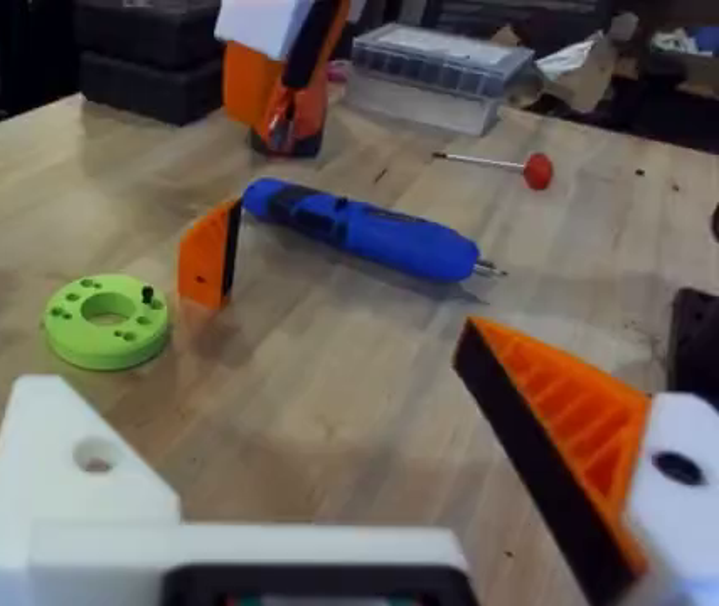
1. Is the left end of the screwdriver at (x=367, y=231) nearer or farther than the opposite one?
farther
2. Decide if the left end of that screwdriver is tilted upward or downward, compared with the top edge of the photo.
up
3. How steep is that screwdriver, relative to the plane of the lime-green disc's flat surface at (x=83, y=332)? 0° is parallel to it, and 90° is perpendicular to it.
1°
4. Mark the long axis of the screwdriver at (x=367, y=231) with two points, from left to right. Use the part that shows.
(x=244, y=190) and (x=503, y=278)
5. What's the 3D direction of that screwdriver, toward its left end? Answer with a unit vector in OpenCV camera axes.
[-0.90, -0.38, 0.21]
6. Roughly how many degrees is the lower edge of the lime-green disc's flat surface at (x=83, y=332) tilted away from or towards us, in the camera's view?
49° towards
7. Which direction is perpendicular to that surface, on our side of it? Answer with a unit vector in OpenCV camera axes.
[0.21, -0.78, -0.59]
